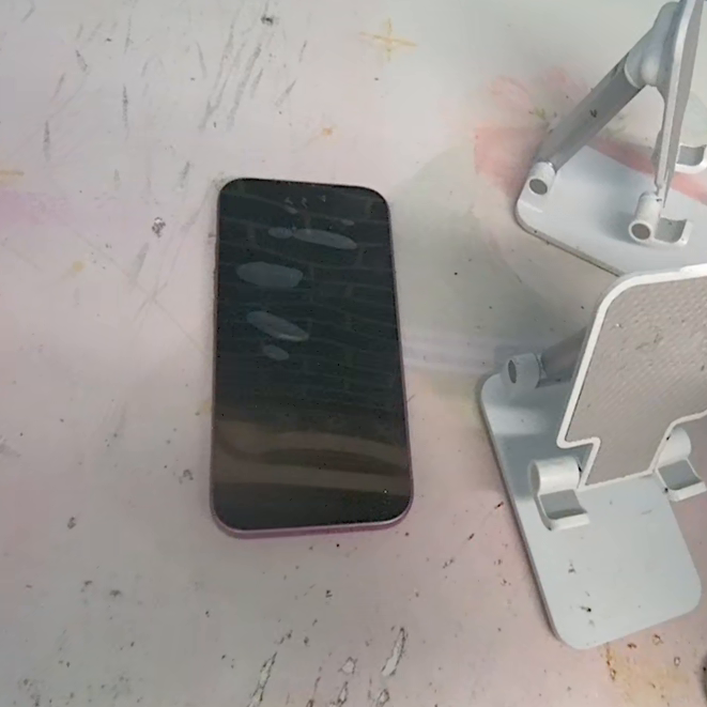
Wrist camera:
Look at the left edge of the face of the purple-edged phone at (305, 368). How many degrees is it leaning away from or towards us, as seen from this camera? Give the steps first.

Normal (right, down, forward): [0.08, -0.49, -0.87]
Result: Towards by 2°.

